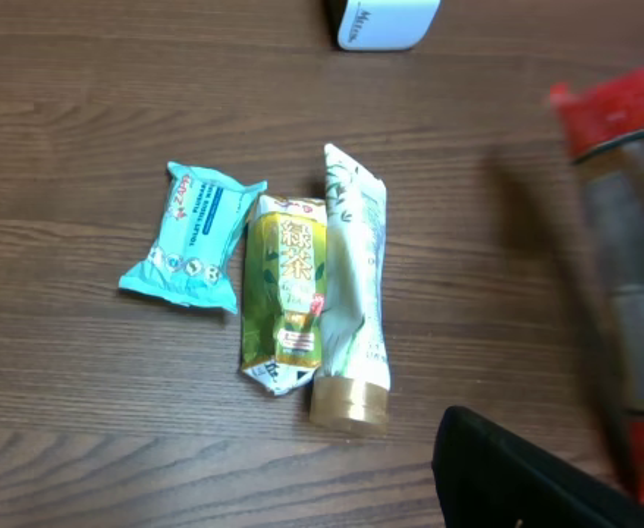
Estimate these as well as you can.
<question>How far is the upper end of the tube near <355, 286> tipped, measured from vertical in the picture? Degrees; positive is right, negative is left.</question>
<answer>2</answer>
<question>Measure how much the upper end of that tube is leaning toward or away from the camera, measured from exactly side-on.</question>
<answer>25 degrees away from the camera</answer>
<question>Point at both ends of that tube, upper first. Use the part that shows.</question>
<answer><359, 142> and <350, 433></answer>
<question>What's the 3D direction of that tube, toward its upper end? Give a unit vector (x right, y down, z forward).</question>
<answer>[0.05, -0.90, 0.44]</answer>
